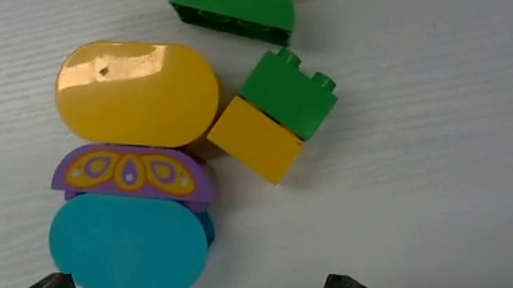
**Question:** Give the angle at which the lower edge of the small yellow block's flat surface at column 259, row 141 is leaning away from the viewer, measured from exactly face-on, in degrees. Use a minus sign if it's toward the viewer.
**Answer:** -2

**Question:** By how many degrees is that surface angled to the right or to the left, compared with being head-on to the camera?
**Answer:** 1° left

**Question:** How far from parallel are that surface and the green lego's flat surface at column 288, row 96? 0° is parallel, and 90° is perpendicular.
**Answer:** 0°

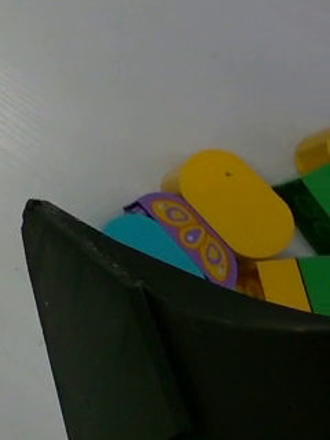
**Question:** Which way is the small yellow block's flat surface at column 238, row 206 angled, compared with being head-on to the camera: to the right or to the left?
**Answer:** Right

